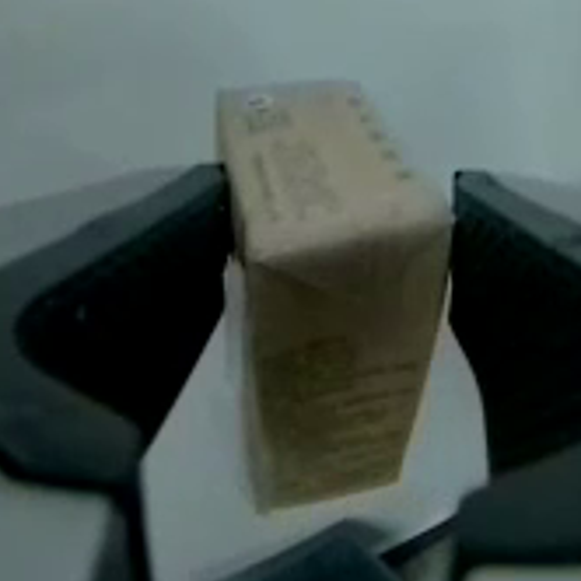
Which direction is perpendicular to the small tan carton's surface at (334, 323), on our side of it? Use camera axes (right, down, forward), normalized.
[0.12, 0.77, -0.63]
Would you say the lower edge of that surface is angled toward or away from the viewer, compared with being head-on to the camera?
Away from the viewer
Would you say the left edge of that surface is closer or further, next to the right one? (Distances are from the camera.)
Closer
